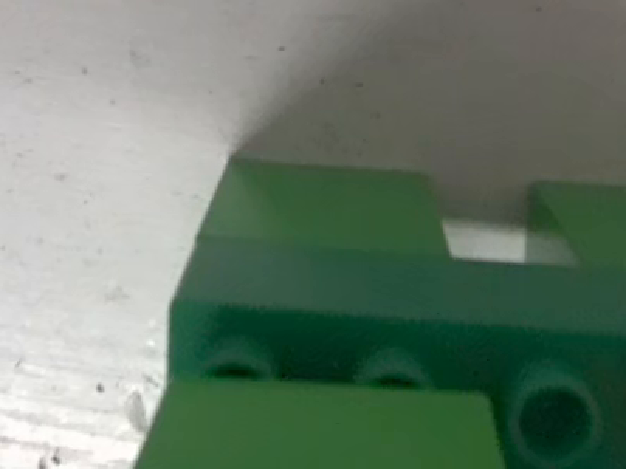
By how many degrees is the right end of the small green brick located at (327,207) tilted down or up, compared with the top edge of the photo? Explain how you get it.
Ends: right (451,222); left (204,193)
Result: 7 deg down
